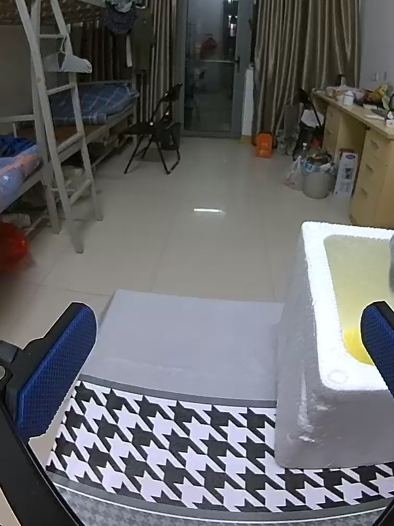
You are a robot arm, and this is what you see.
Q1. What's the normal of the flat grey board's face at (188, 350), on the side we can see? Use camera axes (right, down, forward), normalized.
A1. x=0.00, y=-0.79, z=-0.61

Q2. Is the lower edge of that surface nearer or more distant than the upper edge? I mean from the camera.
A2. Nearer.

